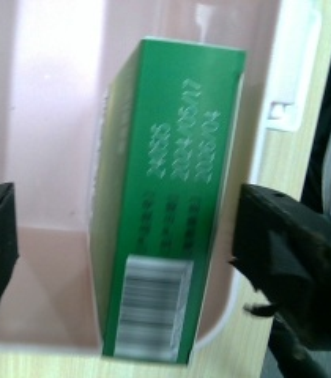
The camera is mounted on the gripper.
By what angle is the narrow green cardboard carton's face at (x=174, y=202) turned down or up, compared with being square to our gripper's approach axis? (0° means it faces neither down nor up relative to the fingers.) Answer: 7 degrees up
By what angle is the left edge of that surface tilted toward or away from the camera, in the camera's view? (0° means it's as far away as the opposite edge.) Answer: 15 degrees toward
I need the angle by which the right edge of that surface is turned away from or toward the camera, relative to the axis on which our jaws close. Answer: 2 degrees away
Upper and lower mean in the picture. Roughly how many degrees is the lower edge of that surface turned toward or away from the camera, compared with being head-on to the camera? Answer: 13 degrees away
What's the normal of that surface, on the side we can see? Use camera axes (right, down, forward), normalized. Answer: x=0.22, y=0.19, z=-0.96
